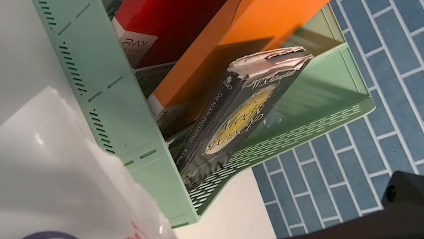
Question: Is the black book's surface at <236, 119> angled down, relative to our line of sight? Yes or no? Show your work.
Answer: Normal (right, down, forward): (0.64, 0.70, -0.31)
Result: yes

